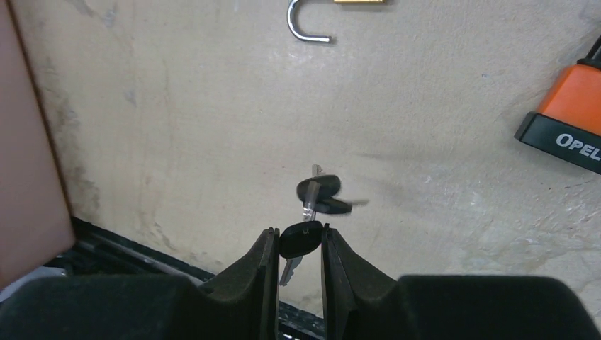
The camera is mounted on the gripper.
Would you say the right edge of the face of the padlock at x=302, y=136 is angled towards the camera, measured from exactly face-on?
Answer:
yep
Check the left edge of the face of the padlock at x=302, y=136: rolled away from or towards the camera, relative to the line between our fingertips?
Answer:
away
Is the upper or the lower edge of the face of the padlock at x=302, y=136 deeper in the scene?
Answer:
lower
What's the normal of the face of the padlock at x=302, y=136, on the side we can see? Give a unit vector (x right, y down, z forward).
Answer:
[-0.43, 0.31, -0.85]
